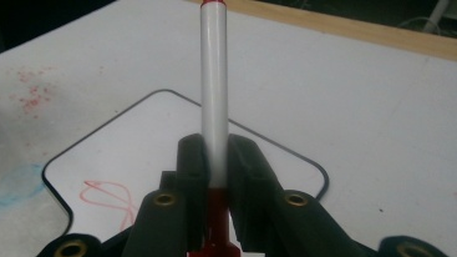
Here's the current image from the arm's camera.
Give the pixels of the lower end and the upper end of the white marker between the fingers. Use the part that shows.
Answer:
[217, 187] and [213, 0]
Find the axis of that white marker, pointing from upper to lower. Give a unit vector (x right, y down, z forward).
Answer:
[0.03, 0.99, -0.15]
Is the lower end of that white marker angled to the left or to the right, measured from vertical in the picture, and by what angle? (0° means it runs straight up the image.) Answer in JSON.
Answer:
{"direction": "right", "degrees": 1}
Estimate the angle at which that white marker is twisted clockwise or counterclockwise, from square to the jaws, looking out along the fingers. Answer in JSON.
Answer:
{"direction": "CCW", "degrees": 1}
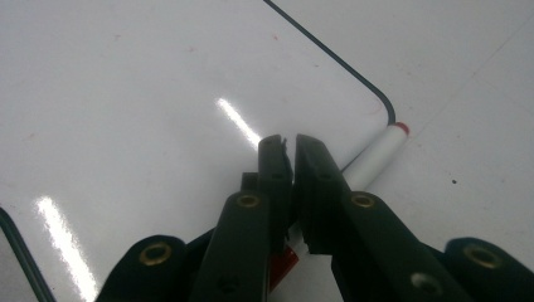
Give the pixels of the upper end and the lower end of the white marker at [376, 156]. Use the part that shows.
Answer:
[404, 124] and [348, 187]
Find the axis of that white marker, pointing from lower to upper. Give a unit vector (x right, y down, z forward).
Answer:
[0.70, -0.61, 0.37]
